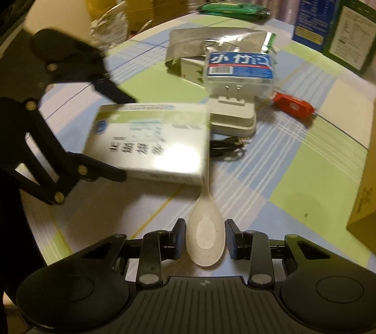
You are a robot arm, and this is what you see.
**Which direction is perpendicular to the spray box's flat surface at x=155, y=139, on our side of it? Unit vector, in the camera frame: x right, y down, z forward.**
[-0.10, -0.33, -0.94]

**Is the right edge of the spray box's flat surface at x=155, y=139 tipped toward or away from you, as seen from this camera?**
Toward.

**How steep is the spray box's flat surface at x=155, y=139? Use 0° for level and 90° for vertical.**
11°.

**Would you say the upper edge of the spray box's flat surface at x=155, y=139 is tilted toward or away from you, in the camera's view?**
Away.

